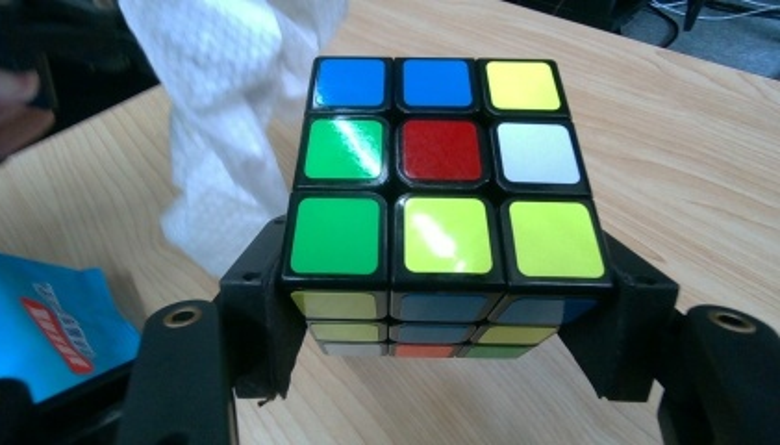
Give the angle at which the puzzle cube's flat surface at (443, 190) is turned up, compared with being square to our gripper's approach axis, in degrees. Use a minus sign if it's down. 38
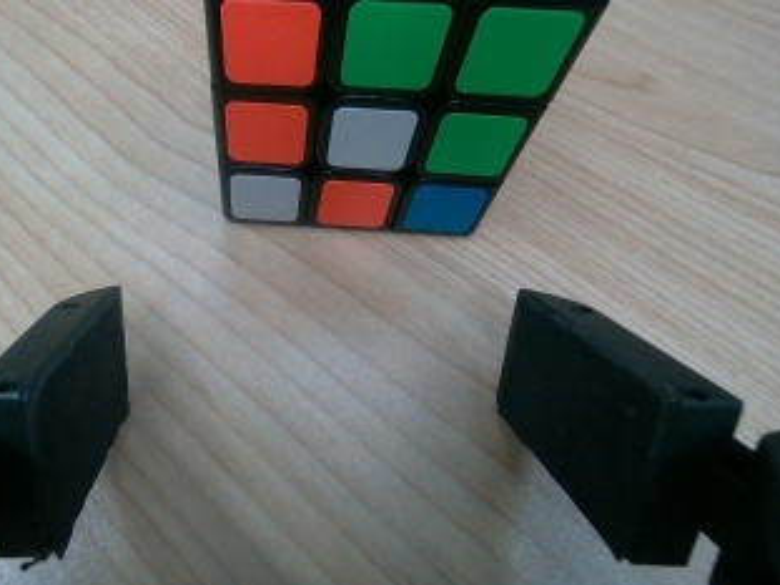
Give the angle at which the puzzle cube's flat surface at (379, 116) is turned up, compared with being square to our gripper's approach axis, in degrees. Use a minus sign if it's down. -43
